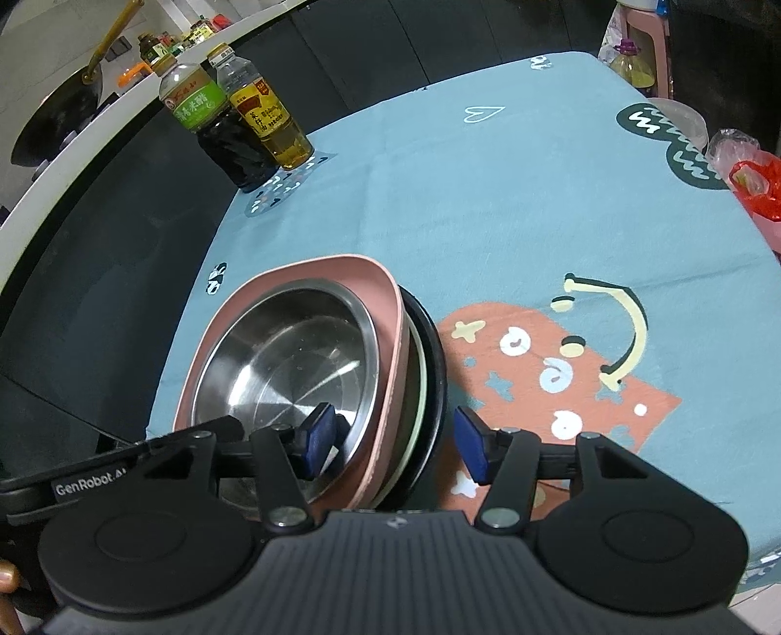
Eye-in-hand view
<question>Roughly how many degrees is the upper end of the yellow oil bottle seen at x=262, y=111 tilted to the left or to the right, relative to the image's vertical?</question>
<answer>Left by 36°</answer>
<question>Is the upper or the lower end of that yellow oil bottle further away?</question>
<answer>Lower</answer>
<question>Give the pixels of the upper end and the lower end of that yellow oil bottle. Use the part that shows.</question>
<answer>x=224, y=59 and x=301, y=164</answer>
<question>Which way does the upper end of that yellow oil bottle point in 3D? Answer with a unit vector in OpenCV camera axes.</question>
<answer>[-0.40, -0.52, -0.76]</answer>
